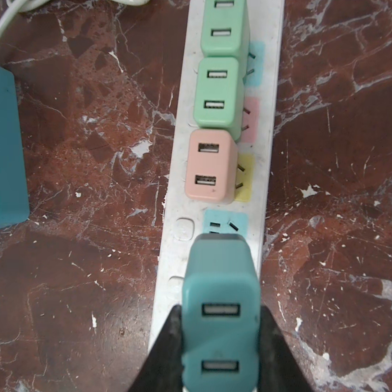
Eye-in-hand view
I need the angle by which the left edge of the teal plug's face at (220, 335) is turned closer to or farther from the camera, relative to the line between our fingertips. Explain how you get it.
Normal (right, down, forward): [-0.09, 0.12, -0.99]
Line between the fingertips: [1.00, 0.00, -0.08]
Result: 1 degree farther

